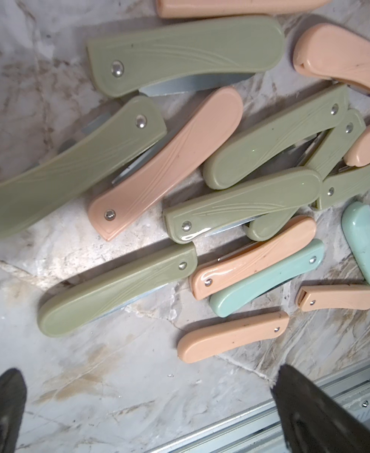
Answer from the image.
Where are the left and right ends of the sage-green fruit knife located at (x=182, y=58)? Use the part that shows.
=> (x=91, y=72) and (x=284, y=42)
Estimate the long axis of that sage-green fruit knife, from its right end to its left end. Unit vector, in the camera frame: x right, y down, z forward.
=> x=-0.91, y=0.26, z=-0.34
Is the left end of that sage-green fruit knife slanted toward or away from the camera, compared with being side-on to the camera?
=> toward the camera
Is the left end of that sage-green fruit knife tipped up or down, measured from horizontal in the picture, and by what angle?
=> down by 9 degrees
